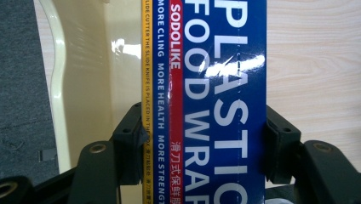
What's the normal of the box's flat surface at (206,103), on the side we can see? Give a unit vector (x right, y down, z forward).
(0.06, 0.02, -1.00)
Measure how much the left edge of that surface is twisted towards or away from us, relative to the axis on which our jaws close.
towards by 3 deg
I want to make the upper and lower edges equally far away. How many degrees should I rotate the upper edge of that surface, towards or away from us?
turn it away from us by 2 deg
